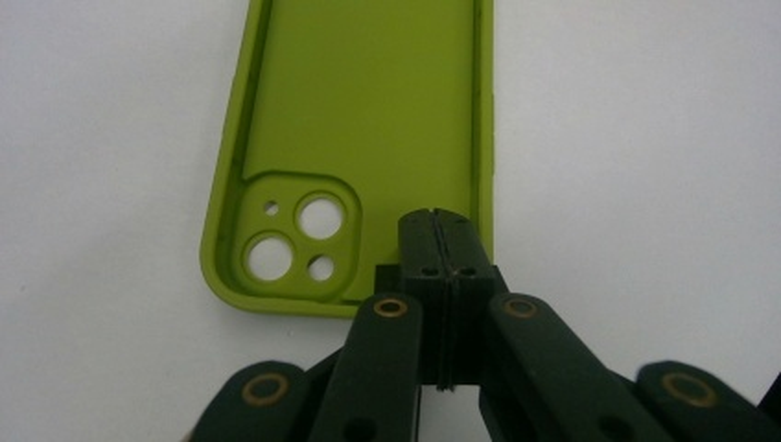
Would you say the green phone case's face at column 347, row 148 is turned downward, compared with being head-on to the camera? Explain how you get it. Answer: Normal (right, down, forward): (0.09, -0.24, -0.97)
Result: no
